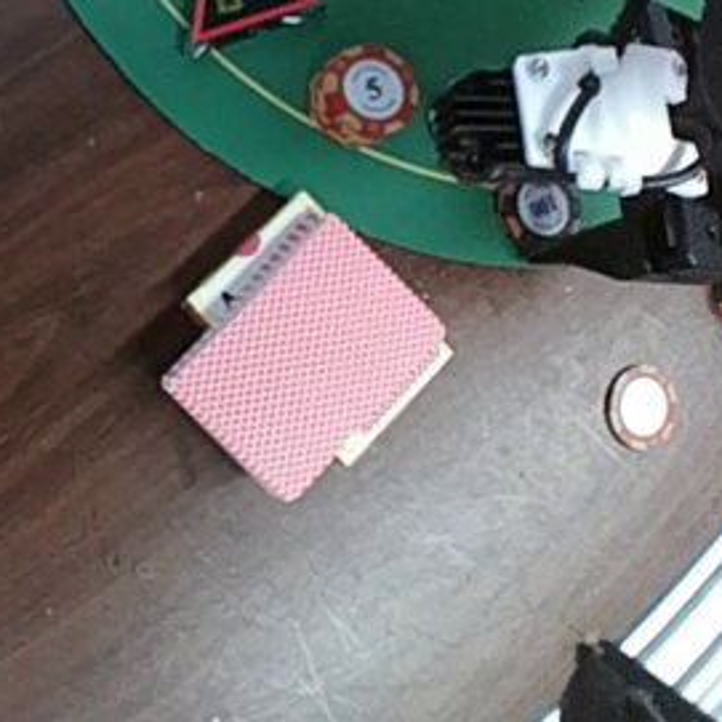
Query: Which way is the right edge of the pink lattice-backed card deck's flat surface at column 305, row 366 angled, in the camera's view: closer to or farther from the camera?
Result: Farther
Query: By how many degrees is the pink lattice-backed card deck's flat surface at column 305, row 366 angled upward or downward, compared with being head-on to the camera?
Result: 4° up
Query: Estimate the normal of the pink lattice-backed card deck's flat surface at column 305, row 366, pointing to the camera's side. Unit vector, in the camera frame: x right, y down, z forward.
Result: x=0.31, y=-0.07, z=-0.95
